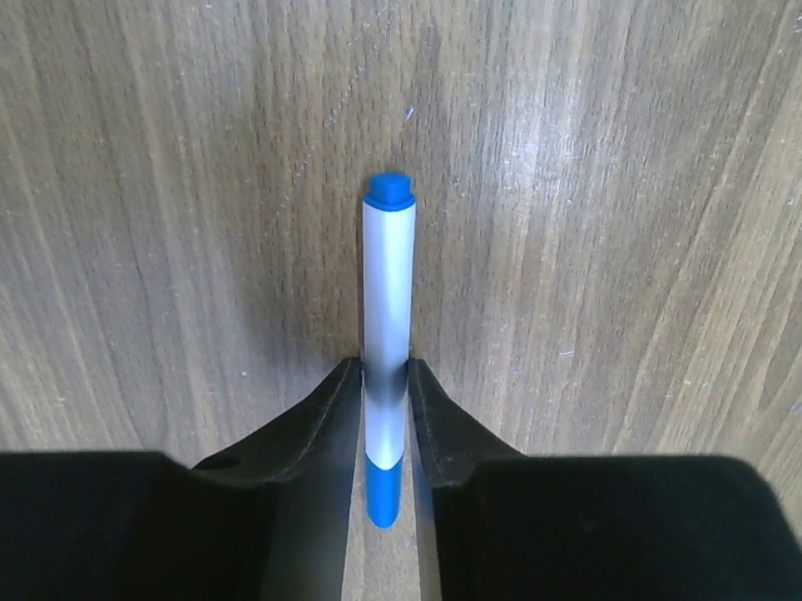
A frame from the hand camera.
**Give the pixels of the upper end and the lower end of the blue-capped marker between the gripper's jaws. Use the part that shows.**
(390, 173) and (381, 527)

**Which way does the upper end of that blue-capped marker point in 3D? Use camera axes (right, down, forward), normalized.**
x=0.04, y=-0.89, z=-0.45

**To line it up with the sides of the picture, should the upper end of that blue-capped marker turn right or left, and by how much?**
turn it 1° left

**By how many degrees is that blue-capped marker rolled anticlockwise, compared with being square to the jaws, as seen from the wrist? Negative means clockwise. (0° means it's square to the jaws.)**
-3

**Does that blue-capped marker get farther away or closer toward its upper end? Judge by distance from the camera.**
closer

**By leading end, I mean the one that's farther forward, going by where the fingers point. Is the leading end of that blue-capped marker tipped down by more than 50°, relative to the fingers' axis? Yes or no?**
no

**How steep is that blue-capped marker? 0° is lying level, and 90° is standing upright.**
1°

